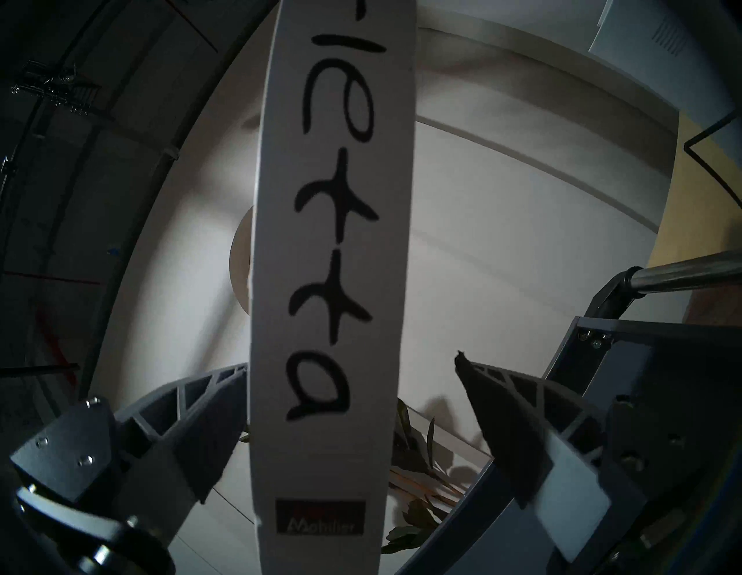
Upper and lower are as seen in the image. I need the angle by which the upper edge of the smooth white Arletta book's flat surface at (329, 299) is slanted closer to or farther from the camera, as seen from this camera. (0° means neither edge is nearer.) 5 degrees closer.
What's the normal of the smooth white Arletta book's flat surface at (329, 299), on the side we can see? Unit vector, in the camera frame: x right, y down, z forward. (0.11, 0.05, -0.99)
